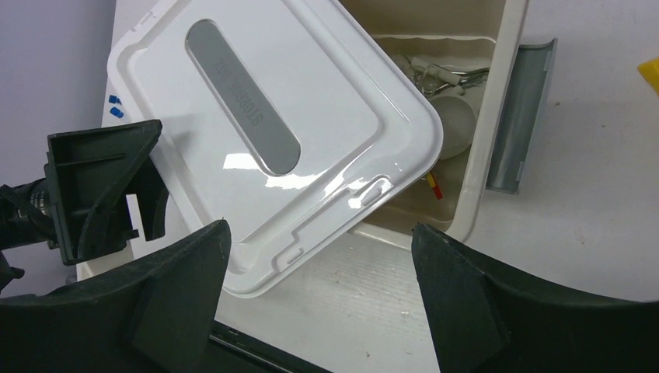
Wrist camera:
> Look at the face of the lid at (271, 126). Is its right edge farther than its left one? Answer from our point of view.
nope
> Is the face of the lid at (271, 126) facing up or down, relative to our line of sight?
up
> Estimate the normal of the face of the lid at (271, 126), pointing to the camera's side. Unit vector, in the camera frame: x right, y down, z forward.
[-0.32, -0.08, -0.94]
